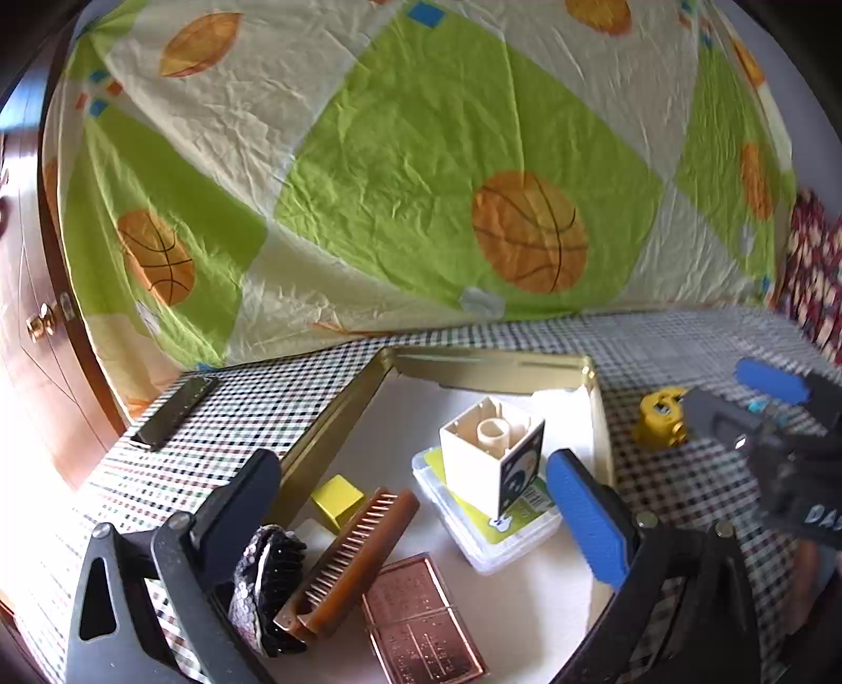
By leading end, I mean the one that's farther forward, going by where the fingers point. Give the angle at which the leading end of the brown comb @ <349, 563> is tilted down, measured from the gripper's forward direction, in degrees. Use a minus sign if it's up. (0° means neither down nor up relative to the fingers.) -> -14
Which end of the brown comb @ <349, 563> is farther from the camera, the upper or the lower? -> the upper end
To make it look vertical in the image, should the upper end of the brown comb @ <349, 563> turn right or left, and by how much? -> turn it left by 35 degrees
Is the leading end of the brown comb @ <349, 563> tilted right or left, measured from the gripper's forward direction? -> right
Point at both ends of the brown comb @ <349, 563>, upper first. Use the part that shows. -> <402, 485> and <294, 637>
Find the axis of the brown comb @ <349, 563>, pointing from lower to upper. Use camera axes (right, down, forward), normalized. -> [0.40, -0.39, 0.83]
